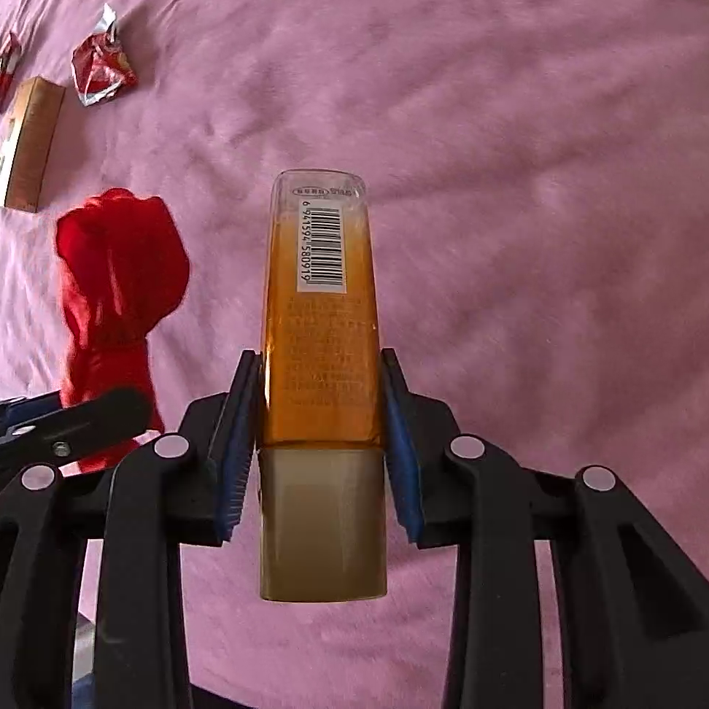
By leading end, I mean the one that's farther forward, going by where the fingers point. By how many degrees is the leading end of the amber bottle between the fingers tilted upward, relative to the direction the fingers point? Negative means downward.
45
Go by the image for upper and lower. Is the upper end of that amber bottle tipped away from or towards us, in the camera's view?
away
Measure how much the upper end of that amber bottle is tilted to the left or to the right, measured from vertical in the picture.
1° left
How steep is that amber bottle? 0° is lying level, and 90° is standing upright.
22°
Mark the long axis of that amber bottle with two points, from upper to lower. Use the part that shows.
(318,169) and (323,603)
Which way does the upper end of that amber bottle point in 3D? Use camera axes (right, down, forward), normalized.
x=-0.04, y=-0.96, z=0.29
